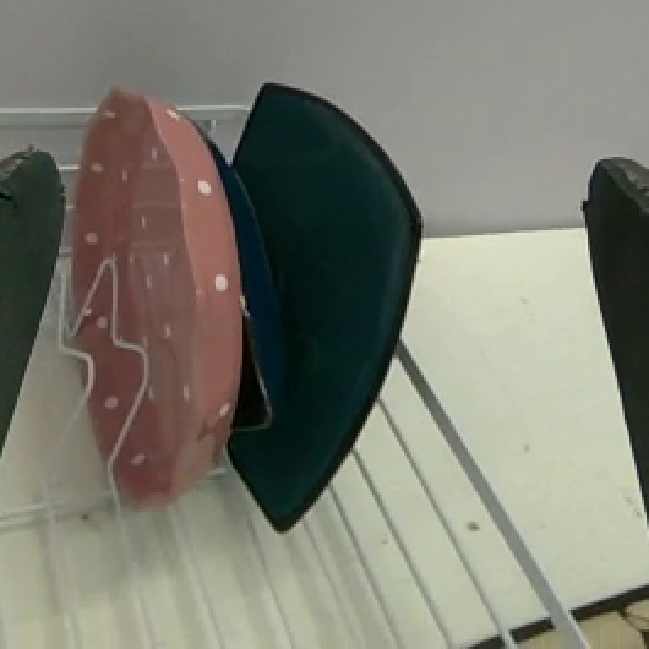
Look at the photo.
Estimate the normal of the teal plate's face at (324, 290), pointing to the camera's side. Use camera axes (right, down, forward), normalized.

x=-0.83, y=-0.06, z=-0.55

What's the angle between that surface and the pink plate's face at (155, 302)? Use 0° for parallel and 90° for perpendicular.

11 deg

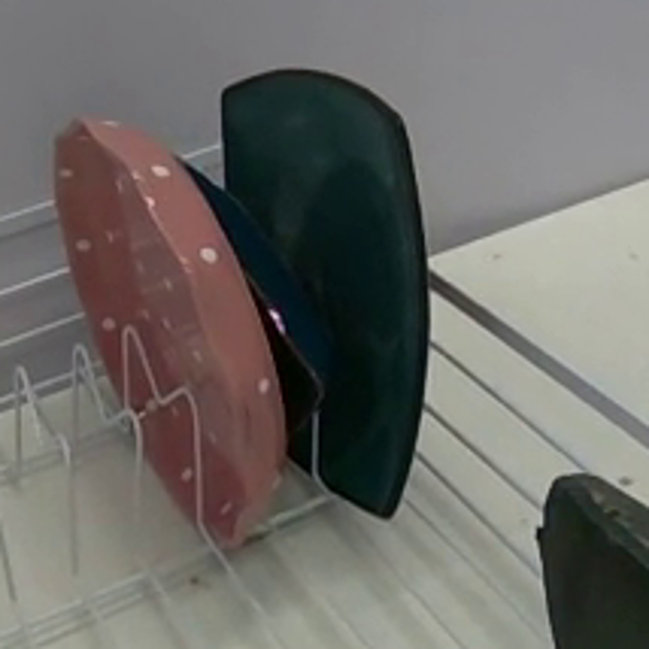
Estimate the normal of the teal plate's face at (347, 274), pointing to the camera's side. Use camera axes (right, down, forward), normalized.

x=-0.90, y=0.14, z=-0.40

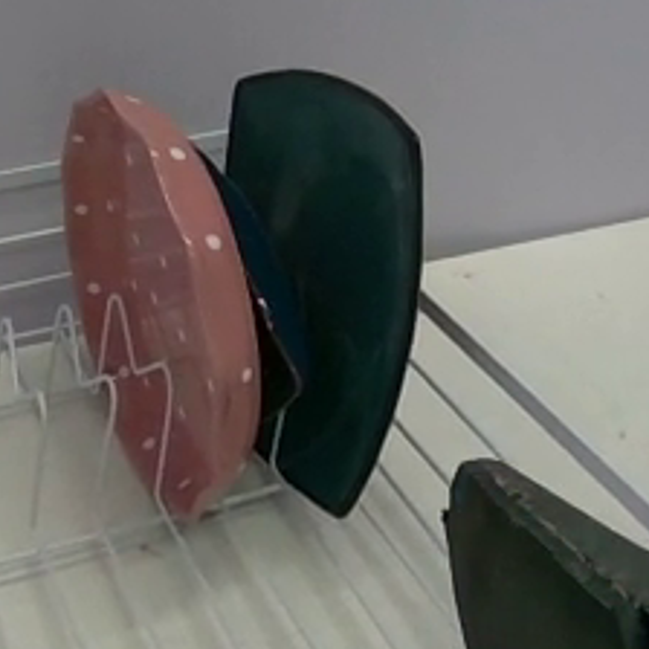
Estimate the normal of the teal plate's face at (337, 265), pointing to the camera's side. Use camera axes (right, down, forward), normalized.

x=-0.89, y=0.02, z=-0.46

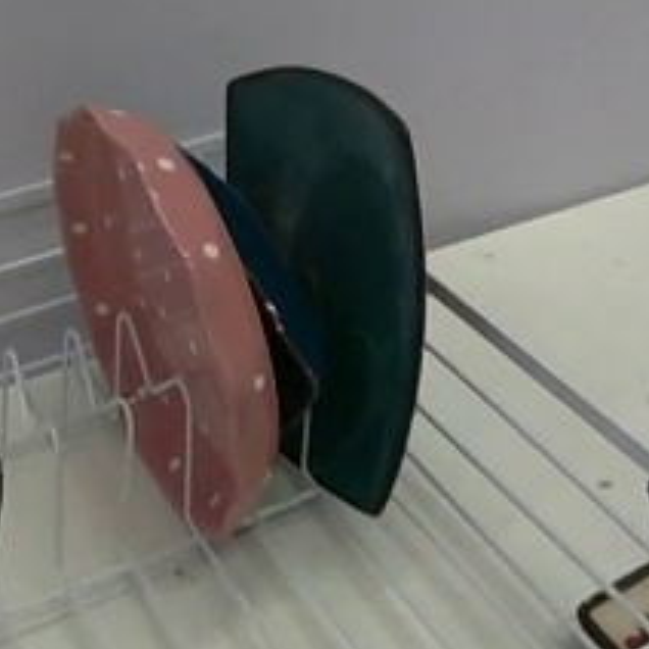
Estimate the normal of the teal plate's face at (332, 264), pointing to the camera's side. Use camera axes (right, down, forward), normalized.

x=-0.90, y=0.10, z=-0.43

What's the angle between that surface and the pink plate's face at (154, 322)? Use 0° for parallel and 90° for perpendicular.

12 deg

